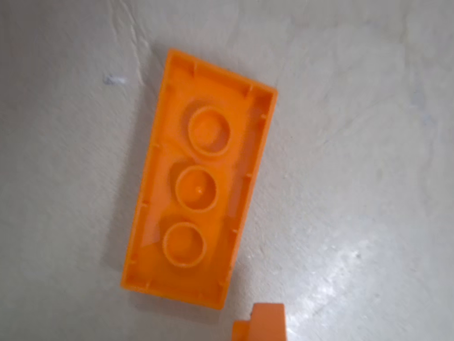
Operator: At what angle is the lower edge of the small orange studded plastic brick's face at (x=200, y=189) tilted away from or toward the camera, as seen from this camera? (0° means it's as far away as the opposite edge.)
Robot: 2° toward
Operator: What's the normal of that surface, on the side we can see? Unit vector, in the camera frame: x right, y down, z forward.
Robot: x=0.10, y=-0.10, z=-0.99
